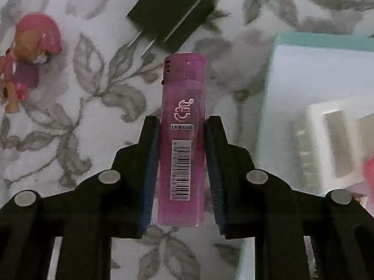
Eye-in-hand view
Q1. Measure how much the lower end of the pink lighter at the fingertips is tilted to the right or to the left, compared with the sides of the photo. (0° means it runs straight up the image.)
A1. To the left by 3 degrees.

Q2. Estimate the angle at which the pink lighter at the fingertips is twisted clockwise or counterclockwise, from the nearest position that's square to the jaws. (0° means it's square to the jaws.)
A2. Clockwise by 3 degrees.

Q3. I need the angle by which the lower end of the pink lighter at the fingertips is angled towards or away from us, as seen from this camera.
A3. Towards us by 2 degrees.

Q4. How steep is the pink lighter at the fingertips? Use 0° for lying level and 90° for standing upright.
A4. 3 degrees.

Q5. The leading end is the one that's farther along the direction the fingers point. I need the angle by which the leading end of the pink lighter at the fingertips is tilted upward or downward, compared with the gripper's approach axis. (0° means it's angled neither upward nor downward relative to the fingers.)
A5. Upward by 55 degrees.

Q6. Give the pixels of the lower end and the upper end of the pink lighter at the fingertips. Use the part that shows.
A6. x=177, y=227 and x=185, y=53

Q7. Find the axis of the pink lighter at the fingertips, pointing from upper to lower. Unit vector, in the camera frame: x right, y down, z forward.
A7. (-0.04, 1.00, -0.04)

